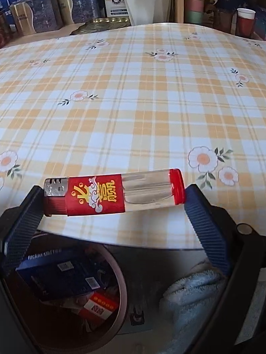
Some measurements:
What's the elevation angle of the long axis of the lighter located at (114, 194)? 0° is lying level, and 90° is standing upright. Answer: 5 degrees
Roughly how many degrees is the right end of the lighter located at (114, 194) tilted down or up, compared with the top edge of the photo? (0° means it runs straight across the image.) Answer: 6 degrees up
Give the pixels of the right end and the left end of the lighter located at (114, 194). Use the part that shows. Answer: (183, 184) and (43, 199)
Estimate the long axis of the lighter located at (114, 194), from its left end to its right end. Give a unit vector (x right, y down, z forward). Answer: [0.98, -0.12, 0.13]
